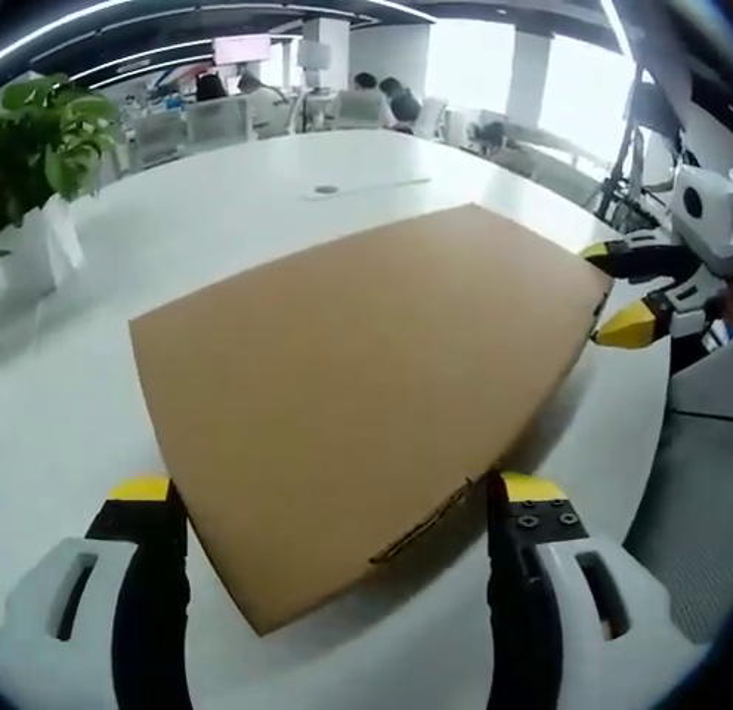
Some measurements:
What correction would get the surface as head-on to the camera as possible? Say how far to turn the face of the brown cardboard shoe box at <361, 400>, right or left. turn it 5° left
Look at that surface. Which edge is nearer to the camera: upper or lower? lower
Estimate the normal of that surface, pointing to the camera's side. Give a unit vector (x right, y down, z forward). [0.08, -0.66, -0.75]
